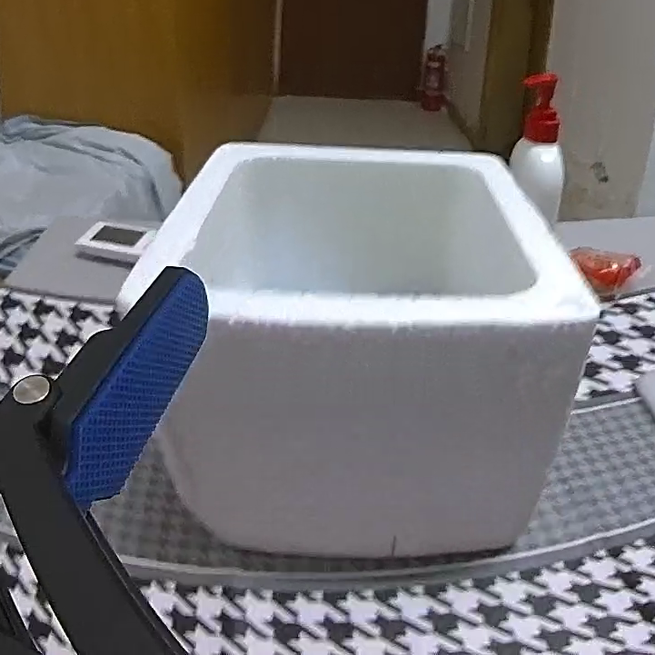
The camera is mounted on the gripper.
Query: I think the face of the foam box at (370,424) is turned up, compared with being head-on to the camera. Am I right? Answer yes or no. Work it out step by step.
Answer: Normal (right, down, forward): (-0.04, 0.60, -0.80)
Result: no
